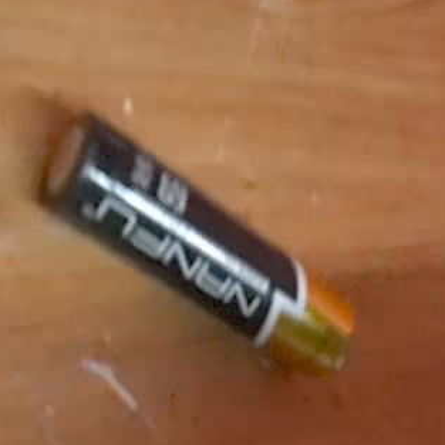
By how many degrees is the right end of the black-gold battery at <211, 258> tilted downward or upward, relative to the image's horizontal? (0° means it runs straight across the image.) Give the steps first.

Ends: right <348, 355>; left <57, 149>
Result: down by 35°

